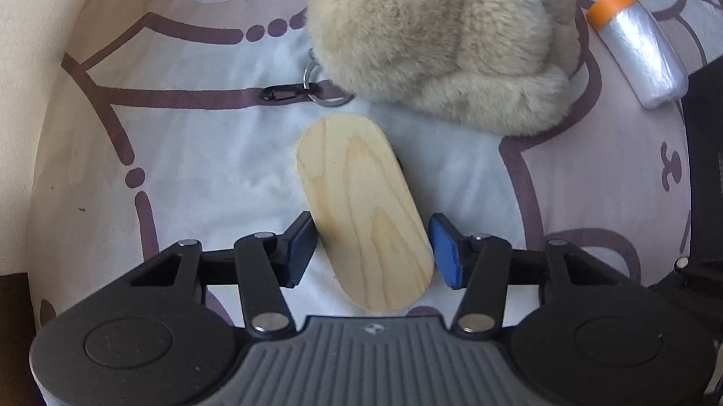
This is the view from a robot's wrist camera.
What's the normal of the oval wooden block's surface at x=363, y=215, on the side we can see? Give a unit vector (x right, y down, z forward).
x=-0.11, y=0.03, z=-0.99
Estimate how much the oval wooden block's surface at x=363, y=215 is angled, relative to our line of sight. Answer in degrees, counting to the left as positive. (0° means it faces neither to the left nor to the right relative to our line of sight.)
6
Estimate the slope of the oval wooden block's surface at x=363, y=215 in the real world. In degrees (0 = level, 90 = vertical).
10 degrees.
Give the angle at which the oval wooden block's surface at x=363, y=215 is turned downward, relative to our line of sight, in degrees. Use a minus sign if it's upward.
4
